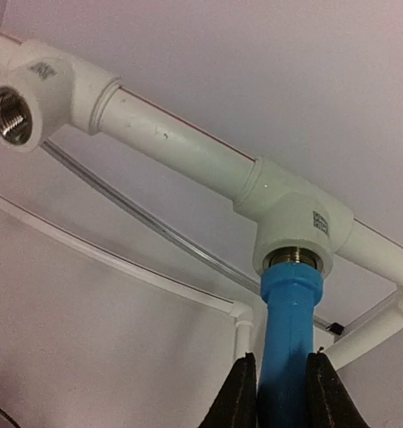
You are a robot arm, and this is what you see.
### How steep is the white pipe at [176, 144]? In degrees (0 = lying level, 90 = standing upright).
3 degrees

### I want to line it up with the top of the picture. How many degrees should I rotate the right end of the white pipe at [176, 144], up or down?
turn it up by 31 degrees

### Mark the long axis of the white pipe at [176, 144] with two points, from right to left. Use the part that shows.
[245, 185] and [107, 103]

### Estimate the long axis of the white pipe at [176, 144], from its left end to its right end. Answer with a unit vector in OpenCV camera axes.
(0.87, 0.49, 0.11)

